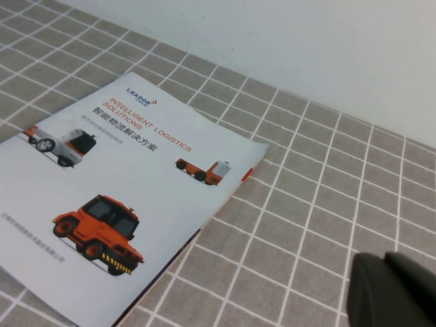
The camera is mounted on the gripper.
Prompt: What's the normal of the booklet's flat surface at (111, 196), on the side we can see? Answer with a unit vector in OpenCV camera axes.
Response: x=0.24, y=-0.70, z=-0.67

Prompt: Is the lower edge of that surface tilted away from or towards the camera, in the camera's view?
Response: Towards the camera

